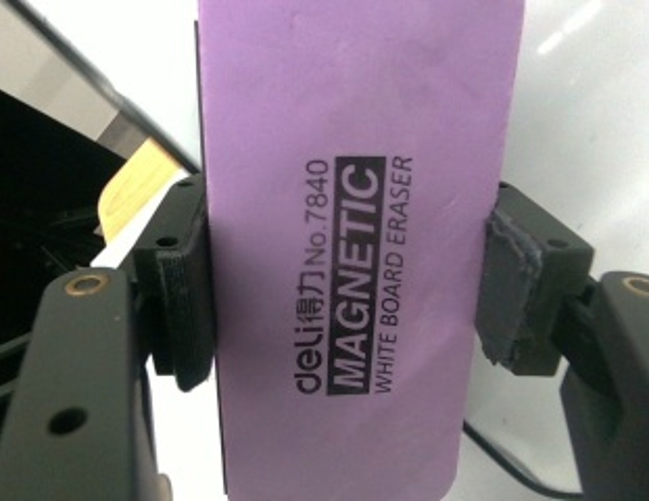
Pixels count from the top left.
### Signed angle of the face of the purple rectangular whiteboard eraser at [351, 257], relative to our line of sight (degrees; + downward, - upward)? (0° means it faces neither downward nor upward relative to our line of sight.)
17

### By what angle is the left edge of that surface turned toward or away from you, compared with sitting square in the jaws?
4 deg toward me

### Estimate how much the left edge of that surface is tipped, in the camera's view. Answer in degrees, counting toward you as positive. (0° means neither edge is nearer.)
10

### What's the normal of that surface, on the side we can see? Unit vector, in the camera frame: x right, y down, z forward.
[0.10, 0.27, -0.96]

